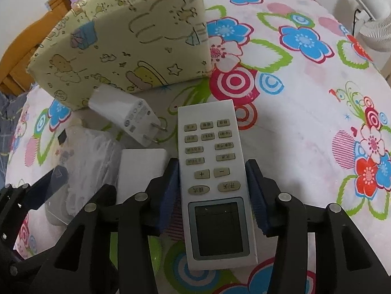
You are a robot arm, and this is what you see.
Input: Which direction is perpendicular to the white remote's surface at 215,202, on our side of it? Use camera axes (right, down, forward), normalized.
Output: x=-0.07, y=-0.42, z=-0.90
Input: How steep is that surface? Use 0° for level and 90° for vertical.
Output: 8°
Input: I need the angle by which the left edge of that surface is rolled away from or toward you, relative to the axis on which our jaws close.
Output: toward me by 1°
